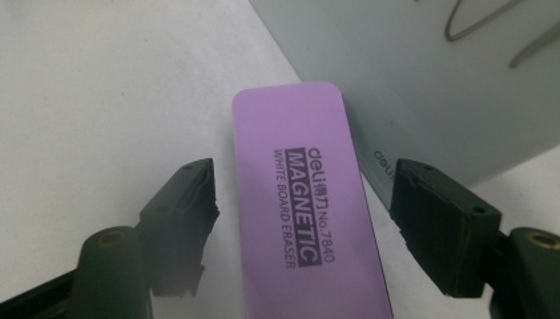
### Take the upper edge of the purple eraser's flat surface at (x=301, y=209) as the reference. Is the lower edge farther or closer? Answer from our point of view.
closer

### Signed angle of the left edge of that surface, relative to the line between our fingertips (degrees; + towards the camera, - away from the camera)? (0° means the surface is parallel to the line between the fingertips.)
-1

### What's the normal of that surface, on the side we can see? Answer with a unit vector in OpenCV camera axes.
x=0.00, y=-0.37, z=-0.93

